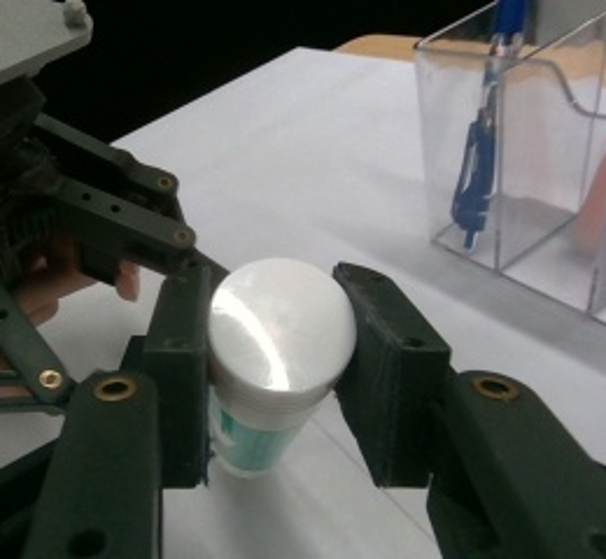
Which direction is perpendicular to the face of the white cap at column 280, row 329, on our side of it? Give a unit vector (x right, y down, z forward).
[0.14, -0.53, -0.84]

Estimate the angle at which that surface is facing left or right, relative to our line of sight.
right by 7 degrees

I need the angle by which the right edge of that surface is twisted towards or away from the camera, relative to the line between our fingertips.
0 degrees

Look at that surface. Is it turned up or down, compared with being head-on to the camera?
up

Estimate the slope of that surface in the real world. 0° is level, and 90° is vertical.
26 degrees

